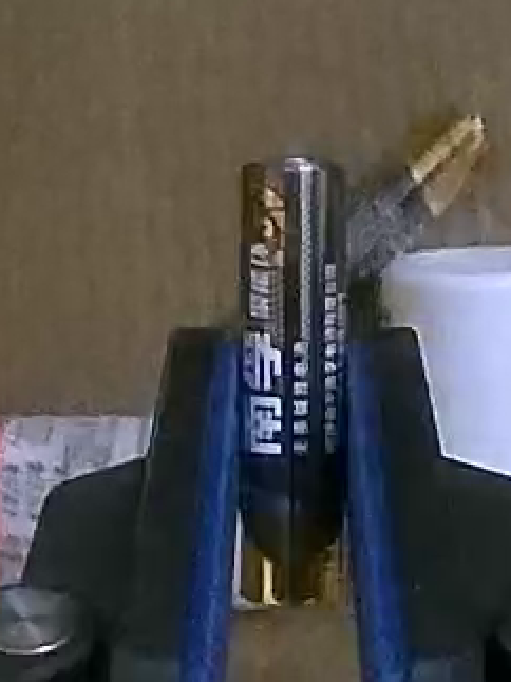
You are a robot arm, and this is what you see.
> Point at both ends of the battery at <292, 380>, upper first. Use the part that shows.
<291, 155> and <293, 604>
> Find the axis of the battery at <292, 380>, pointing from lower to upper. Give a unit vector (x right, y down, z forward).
[0.00, -1.00, -0.06]
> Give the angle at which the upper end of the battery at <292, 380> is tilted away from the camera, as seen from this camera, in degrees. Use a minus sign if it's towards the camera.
-5
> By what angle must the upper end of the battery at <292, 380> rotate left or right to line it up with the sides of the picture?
0°
